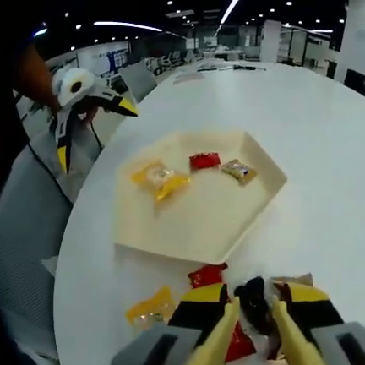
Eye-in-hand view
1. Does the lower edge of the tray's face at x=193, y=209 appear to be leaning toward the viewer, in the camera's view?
yes
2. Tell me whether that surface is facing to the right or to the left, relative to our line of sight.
to the left
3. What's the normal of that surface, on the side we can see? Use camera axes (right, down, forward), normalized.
(-0.24, -0.70, -0.67)
